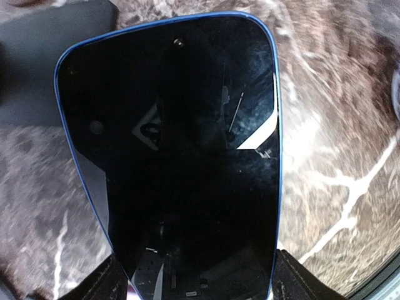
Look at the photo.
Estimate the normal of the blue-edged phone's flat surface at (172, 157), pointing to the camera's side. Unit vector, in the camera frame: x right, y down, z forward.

(0.03, 0.37, -0.93)

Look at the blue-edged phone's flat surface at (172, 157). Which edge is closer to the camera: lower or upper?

The upper edge

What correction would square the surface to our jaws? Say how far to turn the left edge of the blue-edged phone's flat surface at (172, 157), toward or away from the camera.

Turn it 1° away from the camera

